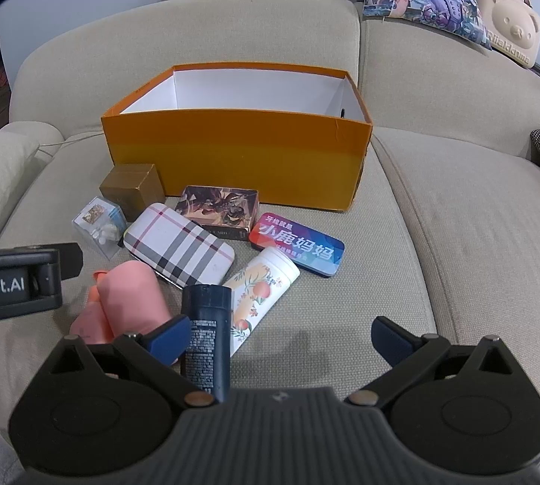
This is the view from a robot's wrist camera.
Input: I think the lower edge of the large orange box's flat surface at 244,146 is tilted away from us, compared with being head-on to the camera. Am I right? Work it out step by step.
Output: Normal (right, down, forward): (-0.09, 0.67, -0.73)
Result: yep
